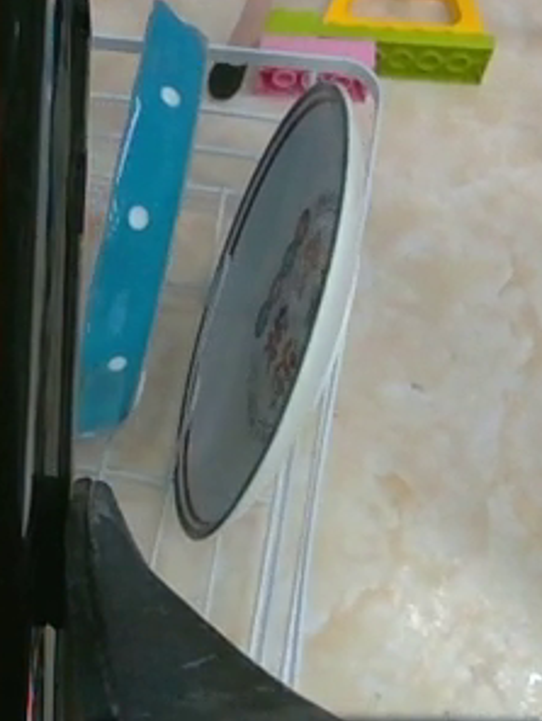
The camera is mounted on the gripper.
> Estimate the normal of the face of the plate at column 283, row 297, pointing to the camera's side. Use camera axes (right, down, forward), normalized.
(-0.90, -0.27, -0.34)
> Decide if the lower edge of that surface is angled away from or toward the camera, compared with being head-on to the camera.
toward
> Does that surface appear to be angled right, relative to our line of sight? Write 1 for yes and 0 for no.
0
